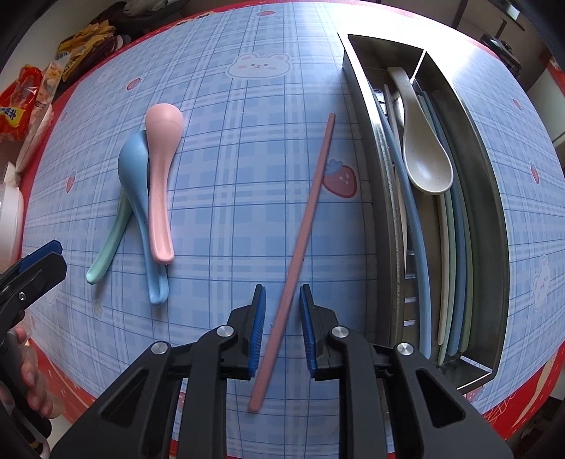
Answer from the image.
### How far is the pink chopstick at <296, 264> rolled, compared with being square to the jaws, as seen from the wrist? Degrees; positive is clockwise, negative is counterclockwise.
16

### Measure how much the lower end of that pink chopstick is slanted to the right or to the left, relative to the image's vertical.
15° left

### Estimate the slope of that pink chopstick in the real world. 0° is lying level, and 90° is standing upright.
1°

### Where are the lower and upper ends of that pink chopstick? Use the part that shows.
<252, 412> and <332, 113>

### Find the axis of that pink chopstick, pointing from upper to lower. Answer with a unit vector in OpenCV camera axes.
(-0.26, 0.95, -0.18)

